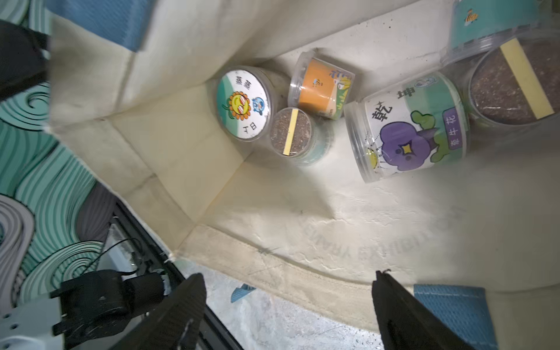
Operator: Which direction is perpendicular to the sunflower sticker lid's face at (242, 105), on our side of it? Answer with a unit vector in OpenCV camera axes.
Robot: (-0.40, 0.35, -0.85)
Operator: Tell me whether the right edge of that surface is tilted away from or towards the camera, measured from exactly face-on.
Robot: Towards the camera.
